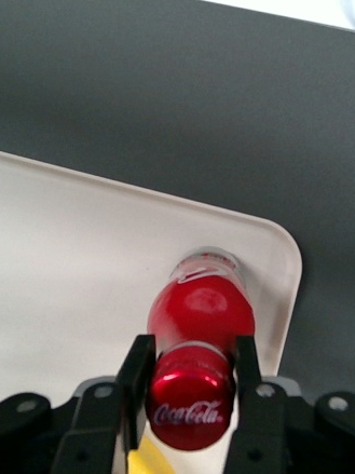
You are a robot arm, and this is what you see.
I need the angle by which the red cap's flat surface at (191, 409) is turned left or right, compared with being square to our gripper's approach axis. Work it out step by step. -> Normal (right, down, forward): x=-0.08, y=0.26, z=-0.96
Fingers: x=0.09, y=-0.18, z=0.98
Result: Right by 1 degree.
